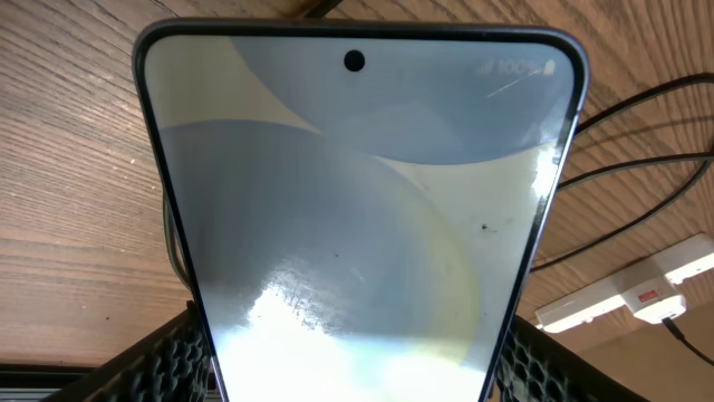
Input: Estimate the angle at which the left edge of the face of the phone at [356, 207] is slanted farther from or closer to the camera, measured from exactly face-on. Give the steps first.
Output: Normal (right, down, forward): x=-0.05, y=0.43, z=-0.90
Result: 3 degrees farther.
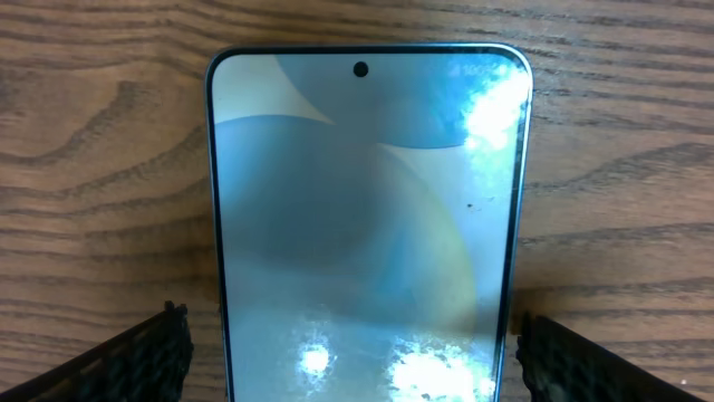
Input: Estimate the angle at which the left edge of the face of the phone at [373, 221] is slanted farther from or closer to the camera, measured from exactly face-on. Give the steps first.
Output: Normal (right, down, forward): x=-0.08, y=0.21, z=-0.98
Result: 2 degrees farther.
